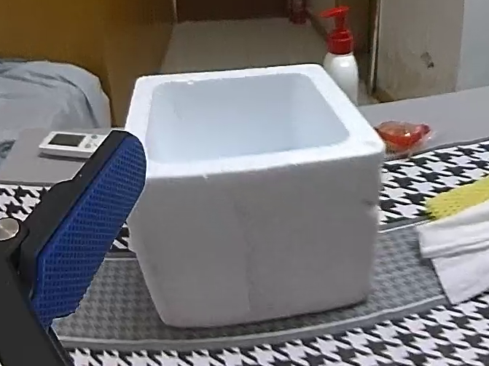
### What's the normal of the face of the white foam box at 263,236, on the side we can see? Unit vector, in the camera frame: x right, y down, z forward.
[0.14, 0.57, -0.81]

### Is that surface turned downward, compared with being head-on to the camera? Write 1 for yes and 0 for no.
1

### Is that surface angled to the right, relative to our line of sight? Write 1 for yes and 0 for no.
1

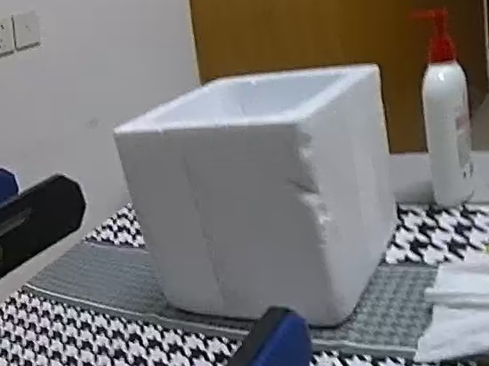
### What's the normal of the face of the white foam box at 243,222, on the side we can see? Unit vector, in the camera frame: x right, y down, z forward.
[-0.48, 0.39, -0.79]

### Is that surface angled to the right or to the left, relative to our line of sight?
to the left

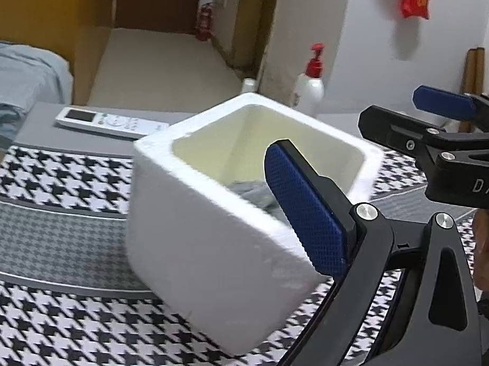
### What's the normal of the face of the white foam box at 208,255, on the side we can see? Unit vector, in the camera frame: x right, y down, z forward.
[-0.53, 0.42, -0.74]

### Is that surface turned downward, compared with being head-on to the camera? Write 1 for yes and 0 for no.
1

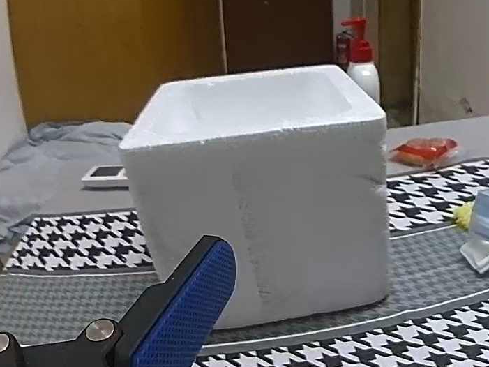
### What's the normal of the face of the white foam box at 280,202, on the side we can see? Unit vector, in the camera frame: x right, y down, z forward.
[0.03, 0.44, -0.90]

